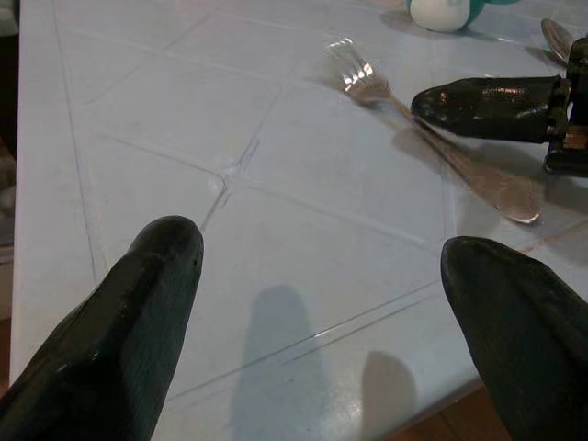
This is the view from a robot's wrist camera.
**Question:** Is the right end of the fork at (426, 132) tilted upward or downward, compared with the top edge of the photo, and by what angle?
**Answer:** 38° downward.

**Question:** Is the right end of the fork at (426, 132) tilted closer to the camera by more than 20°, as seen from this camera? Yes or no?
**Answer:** Yes.

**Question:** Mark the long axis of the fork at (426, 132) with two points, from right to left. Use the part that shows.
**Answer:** (537, 218) and (323, 52)

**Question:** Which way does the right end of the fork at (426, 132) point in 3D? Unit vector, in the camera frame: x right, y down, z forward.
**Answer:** x=0.49, y=0.67, z=-0.56

